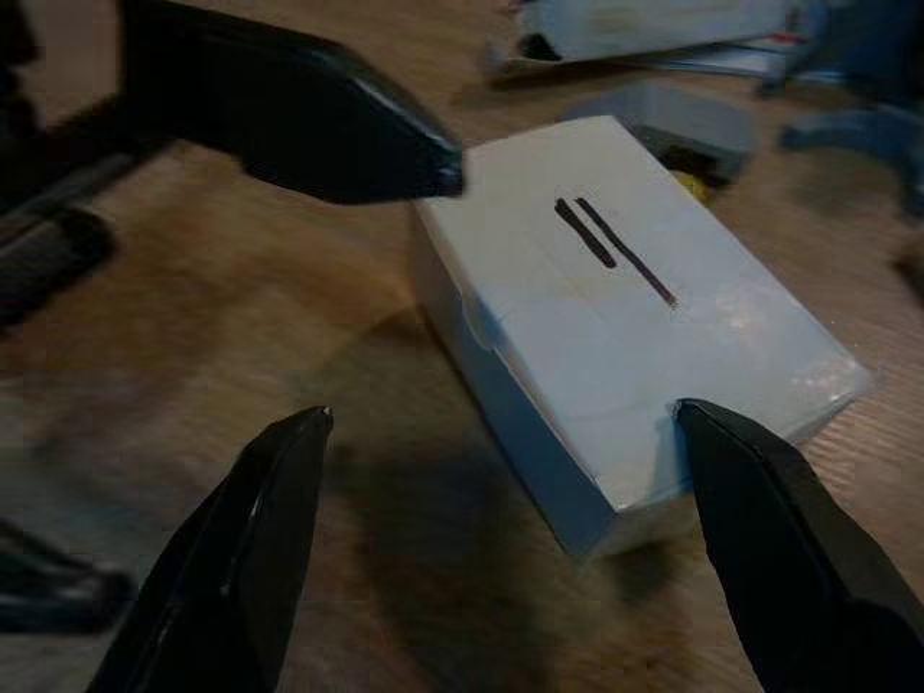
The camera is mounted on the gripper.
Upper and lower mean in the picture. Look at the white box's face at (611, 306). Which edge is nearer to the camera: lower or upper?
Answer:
Lower
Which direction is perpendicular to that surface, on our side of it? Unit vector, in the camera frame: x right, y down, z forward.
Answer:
(0.05, -0.59, -0.80)
